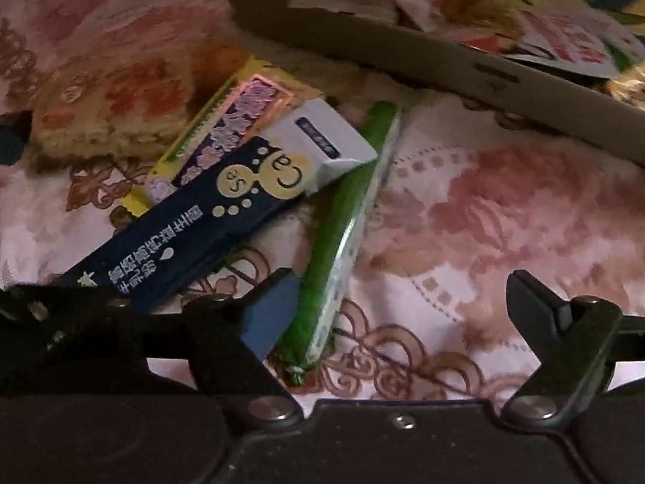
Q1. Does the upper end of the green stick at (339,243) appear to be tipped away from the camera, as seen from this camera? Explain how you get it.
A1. Ends: upper (390,101); lower (292,384)
Axis, lower to upper (right, down, forward): (0.31, -0.83, 0.46)
Result: yep

